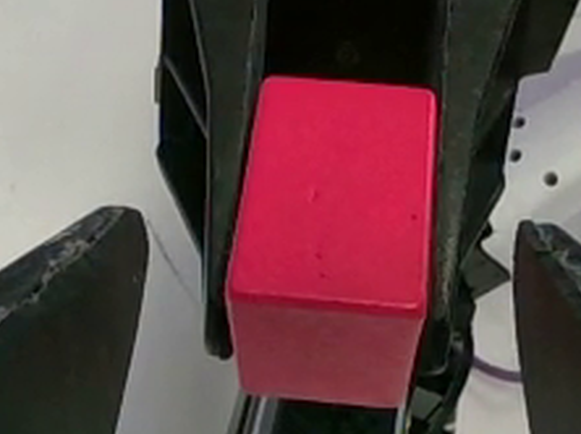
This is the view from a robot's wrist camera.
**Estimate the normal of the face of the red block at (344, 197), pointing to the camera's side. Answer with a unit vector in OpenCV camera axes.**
(-0.02, -0.40, -0.92)

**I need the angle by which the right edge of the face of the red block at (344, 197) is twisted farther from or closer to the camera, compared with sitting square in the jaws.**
farther from the camera by 2 deg

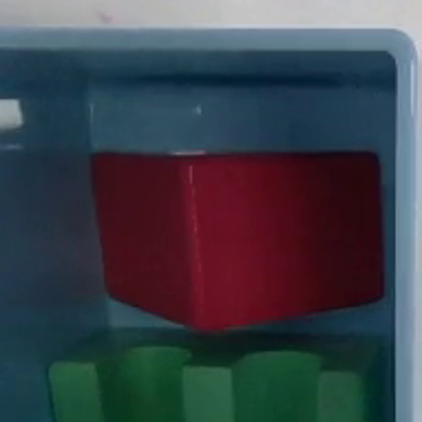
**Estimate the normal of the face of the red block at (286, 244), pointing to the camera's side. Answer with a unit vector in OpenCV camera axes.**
(0.54, 0.01, -0.84)

